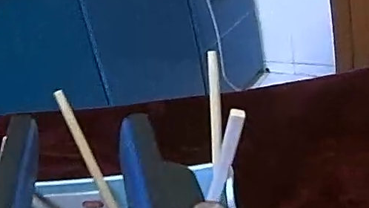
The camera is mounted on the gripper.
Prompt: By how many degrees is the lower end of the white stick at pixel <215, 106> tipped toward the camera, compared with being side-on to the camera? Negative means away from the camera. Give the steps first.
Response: Ends: lower <216, 162>; upper <212, 50>
Axis, upper to lower (right, down, forward): x=0.05, y=1.00, z=0.06
Result: -4

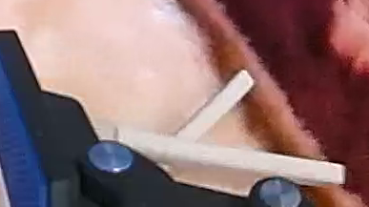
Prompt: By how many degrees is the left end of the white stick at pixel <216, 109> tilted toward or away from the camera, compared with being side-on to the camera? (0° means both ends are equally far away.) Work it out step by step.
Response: Ends: left <180, 141>; right <251, 76>
Axis, right to left (right, down, forward): x=-0.61, y=0.48, z=-0.63
Result: 41 degrees toward the camera

